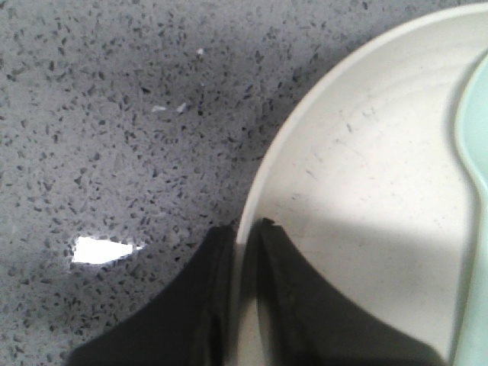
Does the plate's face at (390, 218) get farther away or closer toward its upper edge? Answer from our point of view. closer
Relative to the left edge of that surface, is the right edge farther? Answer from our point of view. yes
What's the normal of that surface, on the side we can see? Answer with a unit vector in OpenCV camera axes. [0.10, 0.09, -0.99]
